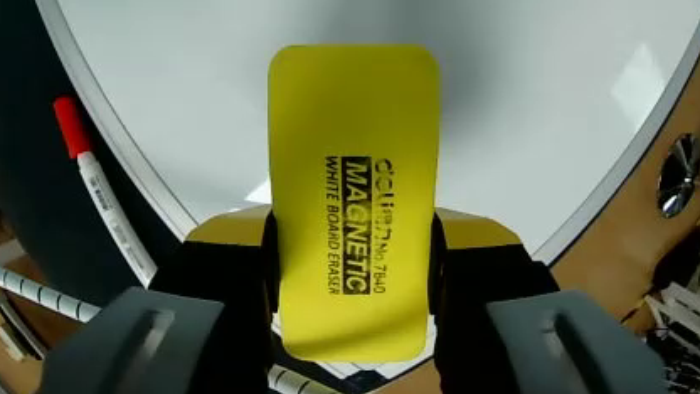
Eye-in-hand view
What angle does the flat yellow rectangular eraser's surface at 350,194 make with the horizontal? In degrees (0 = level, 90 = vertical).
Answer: 5°
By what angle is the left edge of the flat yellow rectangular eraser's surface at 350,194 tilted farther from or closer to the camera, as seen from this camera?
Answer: farther from the camera by 1°
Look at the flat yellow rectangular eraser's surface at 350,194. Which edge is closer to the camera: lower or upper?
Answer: the upper edge
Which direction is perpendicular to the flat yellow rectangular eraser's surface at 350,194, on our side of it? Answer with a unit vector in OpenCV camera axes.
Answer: (-0.02, 0.25, -0.97)
